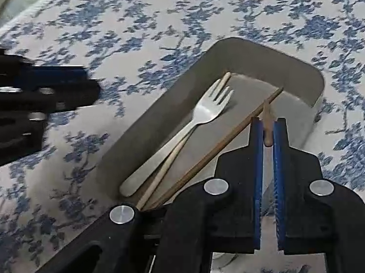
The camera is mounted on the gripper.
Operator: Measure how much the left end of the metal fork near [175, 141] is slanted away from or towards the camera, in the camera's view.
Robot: 10 degrees towards
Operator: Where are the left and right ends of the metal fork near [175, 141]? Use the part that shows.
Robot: [121, 194] and [229, 87]
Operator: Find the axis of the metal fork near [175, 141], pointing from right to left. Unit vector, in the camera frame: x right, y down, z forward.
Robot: [-0.70, 0.69, -0.20]
